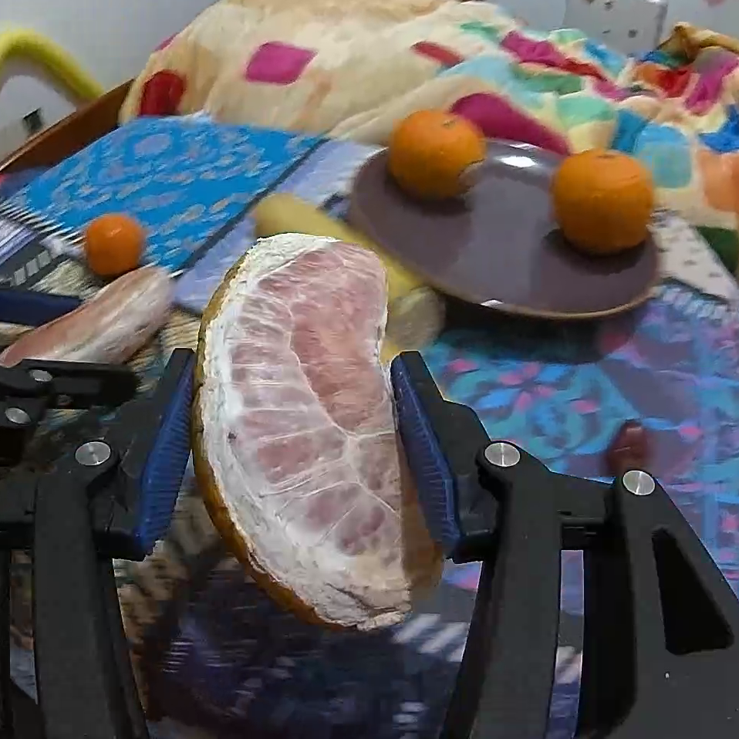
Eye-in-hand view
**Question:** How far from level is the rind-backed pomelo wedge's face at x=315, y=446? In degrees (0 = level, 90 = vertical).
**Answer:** 14°

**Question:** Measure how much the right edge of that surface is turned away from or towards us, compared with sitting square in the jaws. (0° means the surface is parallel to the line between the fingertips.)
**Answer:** 10° away from us

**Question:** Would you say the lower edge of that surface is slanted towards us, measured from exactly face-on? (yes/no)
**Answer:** Yes

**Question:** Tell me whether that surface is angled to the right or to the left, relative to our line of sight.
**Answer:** To the right

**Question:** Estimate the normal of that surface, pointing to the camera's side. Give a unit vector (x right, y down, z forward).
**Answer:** [0.30, -0.50, -0.81]

